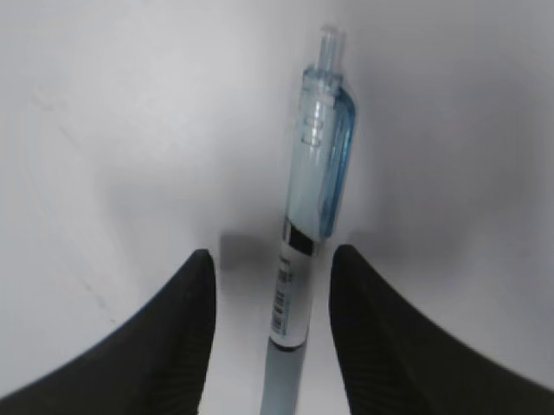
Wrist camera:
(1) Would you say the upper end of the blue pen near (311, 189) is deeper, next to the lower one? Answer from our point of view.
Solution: No.
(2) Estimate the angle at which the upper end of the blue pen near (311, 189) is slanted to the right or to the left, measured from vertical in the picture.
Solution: 9 deg right.
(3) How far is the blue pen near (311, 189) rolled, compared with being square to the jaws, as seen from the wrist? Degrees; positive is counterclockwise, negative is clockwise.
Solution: -8
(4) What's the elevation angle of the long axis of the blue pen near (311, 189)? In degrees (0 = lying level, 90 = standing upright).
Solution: 2 deg.
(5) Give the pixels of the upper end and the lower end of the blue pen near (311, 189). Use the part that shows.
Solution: (338, 28) and (285, 348)
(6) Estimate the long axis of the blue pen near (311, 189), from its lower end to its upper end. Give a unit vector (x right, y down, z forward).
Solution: [0.14, -0.94, -0.30]
